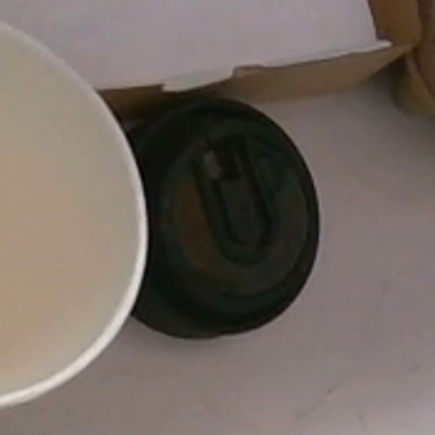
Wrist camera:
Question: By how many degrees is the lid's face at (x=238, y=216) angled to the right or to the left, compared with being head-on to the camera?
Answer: Right by 32°

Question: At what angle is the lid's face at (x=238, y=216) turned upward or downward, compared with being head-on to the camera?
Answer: Up by 4°

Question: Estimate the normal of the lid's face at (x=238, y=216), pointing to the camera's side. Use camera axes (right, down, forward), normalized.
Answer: (0.51, -0.06, -0.86)

